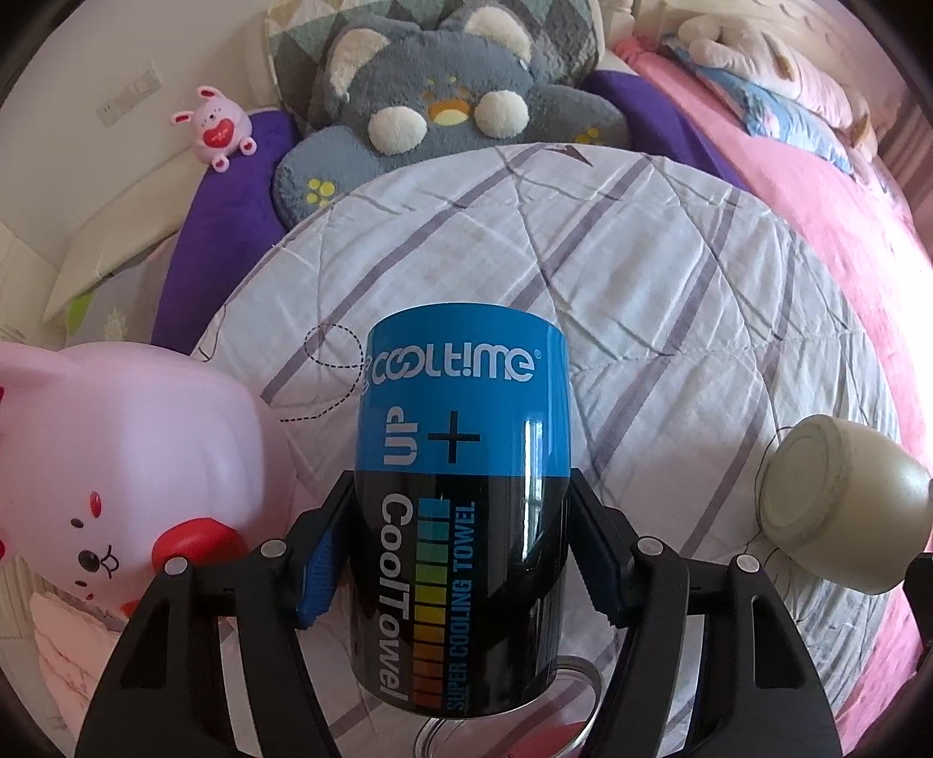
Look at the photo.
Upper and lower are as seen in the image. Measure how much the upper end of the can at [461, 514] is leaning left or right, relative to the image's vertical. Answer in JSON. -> {"direction": "none", "degrees": 0}
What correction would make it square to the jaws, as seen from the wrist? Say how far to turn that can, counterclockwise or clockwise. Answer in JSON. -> {"turn": "none", "degrees": 0}
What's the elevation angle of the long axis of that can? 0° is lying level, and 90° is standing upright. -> 4°
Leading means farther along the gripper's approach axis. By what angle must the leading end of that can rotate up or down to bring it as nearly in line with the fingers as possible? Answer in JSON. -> {"turn": "down", "degrees": 61}
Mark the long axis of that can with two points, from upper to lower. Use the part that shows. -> [461, 304] and [461, 718]
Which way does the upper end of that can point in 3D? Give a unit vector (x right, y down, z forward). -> [0.00, -0.97, 0.25]
